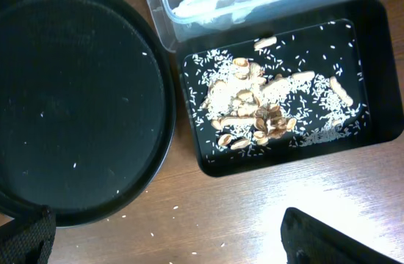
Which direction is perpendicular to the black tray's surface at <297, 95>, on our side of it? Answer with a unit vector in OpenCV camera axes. (0.11, 0.03, -0.99)
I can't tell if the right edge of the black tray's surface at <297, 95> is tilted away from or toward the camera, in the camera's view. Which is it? away from the camera
